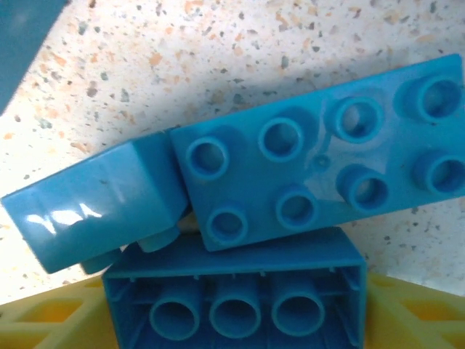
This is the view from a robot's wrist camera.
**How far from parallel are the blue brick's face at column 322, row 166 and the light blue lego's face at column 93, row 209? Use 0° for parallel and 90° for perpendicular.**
1°

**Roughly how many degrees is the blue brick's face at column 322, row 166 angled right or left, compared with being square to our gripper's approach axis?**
left by 3°

